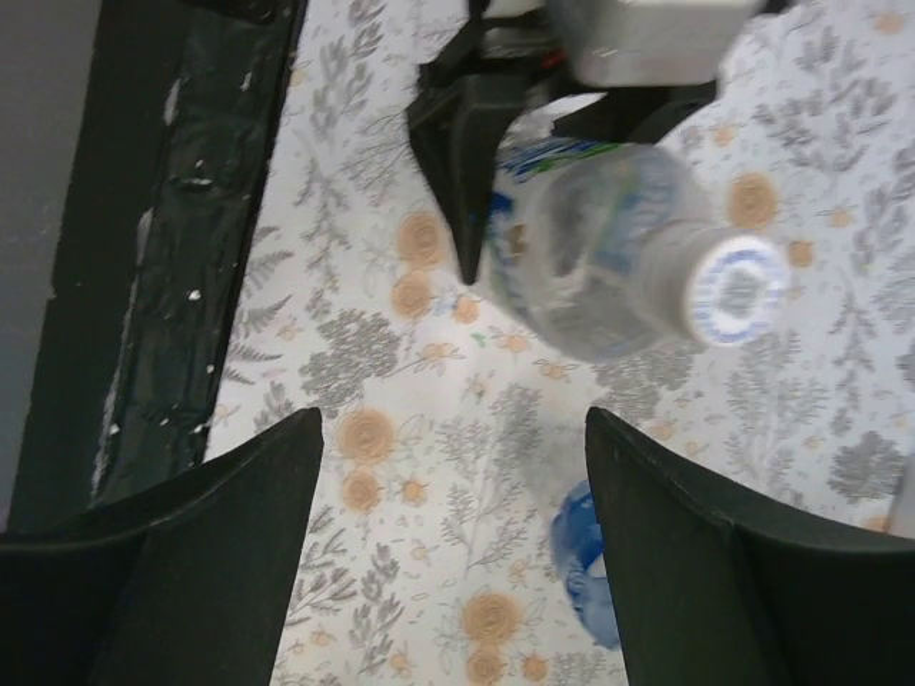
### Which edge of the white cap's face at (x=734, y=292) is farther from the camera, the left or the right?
the right edge

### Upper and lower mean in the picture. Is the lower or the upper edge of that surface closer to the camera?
the upper edge

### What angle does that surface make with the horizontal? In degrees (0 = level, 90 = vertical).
13 degrees

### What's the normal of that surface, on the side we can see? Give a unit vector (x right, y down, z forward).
[0.20, 0.26, -0.94]

